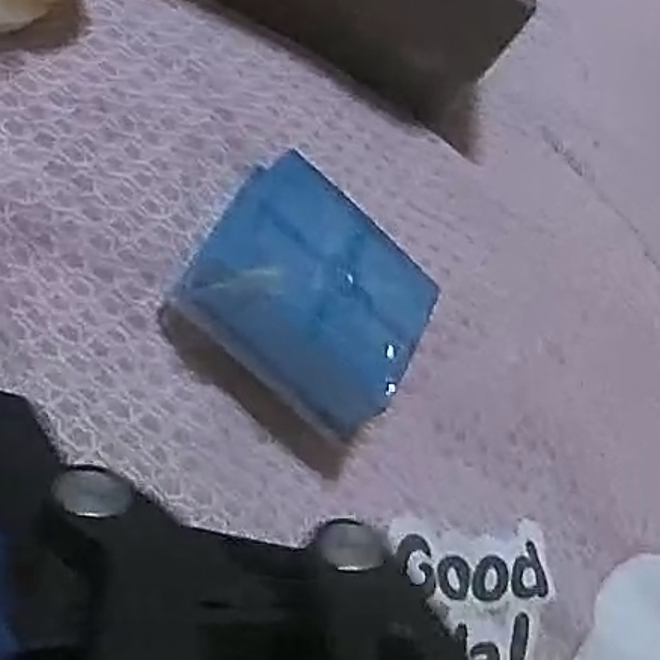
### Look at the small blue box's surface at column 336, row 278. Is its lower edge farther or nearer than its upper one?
nearer

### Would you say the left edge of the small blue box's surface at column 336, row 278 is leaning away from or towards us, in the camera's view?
towards us

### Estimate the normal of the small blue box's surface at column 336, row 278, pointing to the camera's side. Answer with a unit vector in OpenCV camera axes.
[0.53, -0.29, -0.79]

